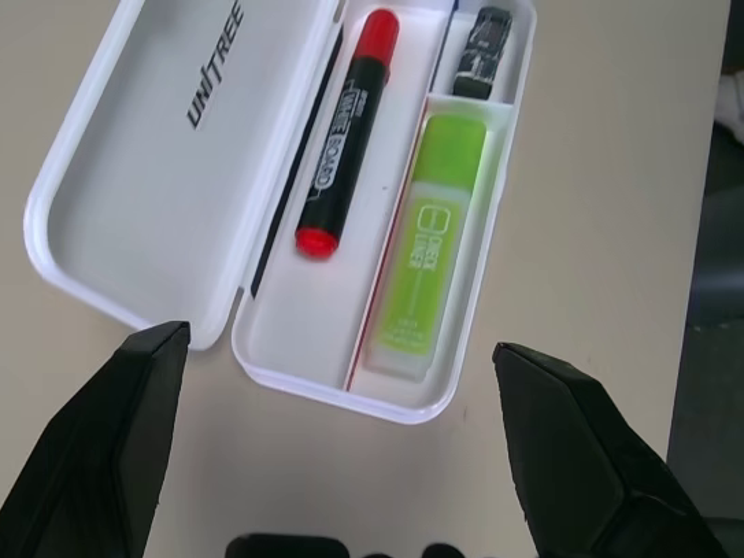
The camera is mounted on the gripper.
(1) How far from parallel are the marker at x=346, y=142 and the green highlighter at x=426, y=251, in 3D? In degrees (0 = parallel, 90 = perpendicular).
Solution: 2 degrees
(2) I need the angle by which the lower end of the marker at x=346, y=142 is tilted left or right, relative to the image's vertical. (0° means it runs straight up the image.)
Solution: 17 degrees left
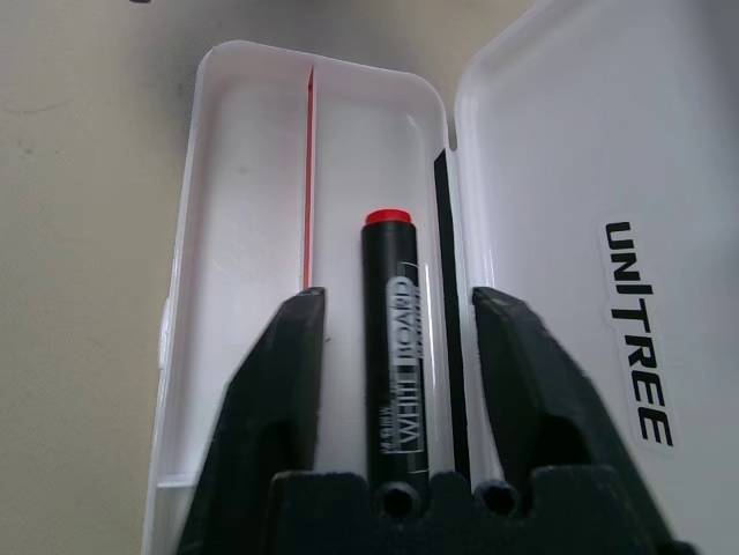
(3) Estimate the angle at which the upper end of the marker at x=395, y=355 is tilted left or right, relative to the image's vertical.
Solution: 2 degrees left
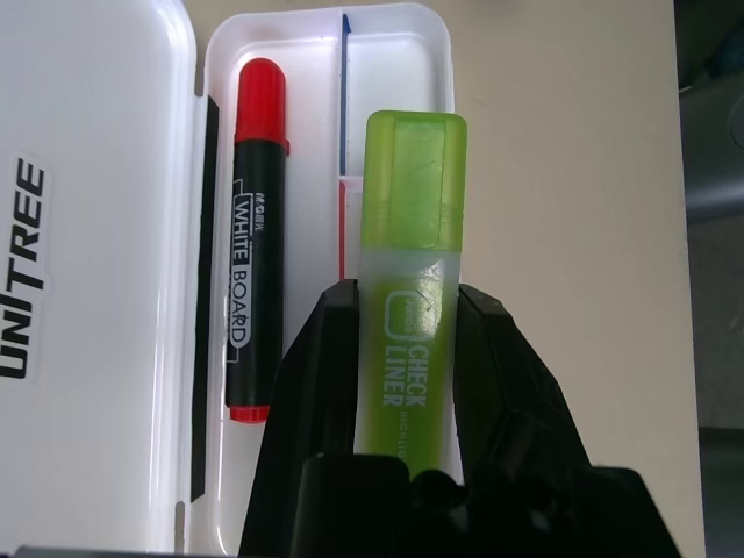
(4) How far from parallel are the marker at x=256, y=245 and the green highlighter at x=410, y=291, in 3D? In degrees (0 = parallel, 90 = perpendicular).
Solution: 10 degrees
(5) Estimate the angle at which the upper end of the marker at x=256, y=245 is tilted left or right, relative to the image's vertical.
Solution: 1 degree right
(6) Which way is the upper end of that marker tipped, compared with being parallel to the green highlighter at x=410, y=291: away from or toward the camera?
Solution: away from the camera
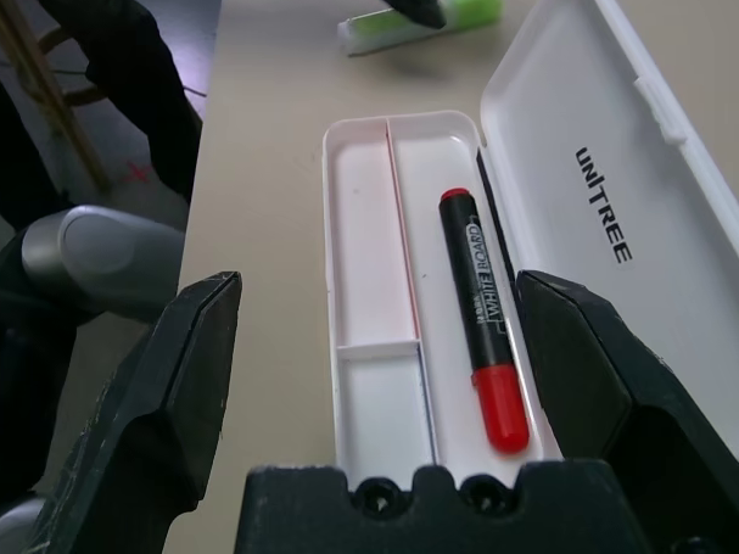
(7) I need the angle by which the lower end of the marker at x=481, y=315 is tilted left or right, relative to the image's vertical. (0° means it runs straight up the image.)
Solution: 12 degrees right
